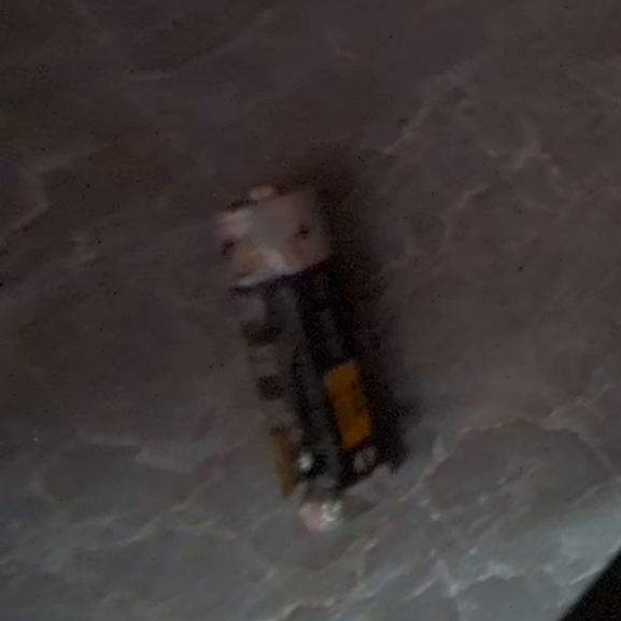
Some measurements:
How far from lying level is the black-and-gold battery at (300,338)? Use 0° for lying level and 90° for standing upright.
0 degrees
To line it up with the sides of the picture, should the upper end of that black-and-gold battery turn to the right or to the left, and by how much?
Turn it 16 degrees right
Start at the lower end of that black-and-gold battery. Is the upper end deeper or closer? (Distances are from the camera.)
Closer
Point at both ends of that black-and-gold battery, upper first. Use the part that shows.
(256,190) and (344,489)
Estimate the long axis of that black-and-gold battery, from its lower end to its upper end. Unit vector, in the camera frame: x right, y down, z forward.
x=-0.31, y=-0.93, z=-0.19
